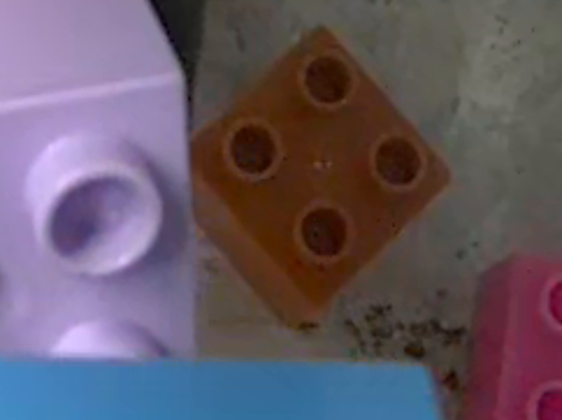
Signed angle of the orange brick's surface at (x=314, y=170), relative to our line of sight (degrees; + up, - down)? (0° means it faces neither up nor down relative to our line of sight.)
8
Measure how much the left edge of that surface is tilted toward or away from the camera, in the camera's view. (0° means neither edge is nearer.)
14° toward
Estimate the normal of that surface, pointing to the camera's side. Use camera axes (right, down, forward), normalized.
[0.23, -0.11, -0.97]
